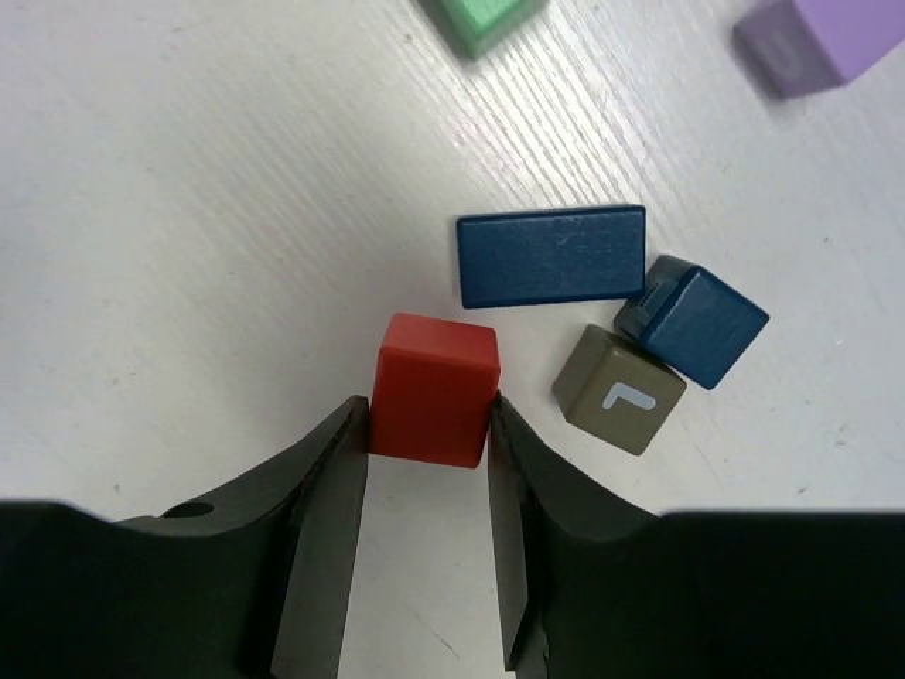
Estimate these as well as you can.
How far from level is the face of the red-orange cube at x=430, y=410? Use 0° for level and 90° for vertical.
4 deg.

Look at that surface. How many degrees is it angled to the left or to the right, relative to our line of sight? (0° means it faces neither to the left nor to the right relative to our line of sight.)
Left by 5 deg.

